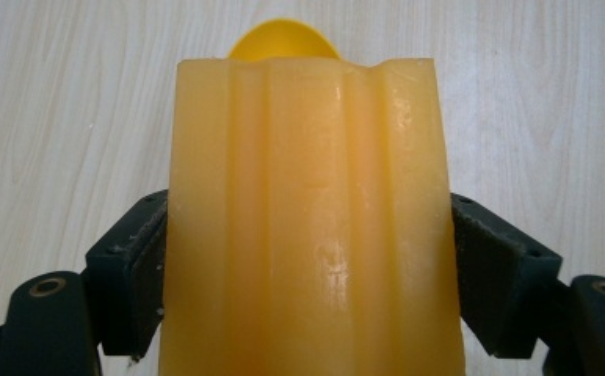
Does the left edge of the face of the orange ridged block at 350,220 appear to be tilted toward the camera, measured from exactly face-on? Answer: Yep
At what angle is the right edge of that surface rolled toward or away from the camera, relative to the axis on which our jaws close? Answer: 3° away
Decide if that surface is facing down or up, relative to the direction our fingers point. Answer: Up
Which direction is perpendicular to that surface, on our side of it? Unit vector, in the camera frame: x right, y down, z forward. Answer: [0.14, -0.15, -0.98]
